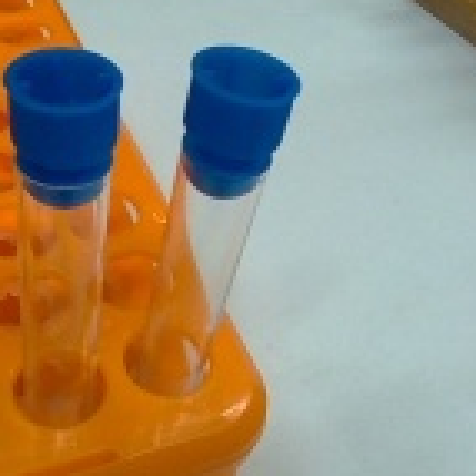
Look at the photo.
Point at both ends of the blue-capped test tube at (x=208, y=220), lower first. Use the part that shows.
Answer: (x=159, y=393) and (x=256, y=50)
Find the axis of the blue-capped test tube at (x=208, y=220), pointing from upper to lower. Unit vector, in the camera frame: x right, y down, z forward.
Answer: (-0.22, 0.68, 0.69)
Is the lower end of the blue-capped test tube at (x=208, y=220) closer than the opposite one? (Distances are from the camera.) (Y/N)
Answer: N
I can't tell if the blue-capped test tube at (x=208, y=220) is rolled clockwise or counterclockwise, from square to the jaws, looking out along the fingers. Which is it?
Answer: clockwise
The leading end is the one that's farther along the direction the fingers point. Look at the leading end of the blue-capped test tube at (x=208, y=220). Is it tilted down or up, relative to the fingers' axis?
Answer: down
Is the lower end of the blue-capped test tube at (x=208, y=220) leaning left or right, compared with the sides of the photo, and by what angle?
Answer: left by 16°
